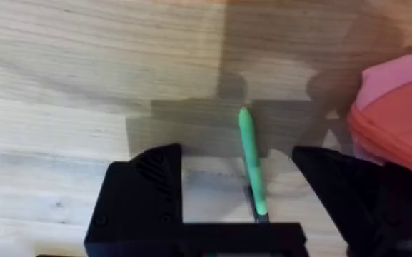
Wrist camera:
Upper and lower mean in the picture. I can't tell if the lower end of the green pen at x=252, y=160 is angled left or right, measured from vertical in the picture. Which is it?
right

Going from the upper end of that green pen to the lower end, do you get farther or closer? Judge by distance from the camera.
farther

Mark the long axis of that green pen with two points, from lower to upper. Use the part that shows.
x=262, y=216 and x=243, y=107

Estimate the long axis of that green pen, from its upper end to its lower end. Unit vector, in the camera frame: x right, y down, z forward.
(0.23, 0.81, 0.54)

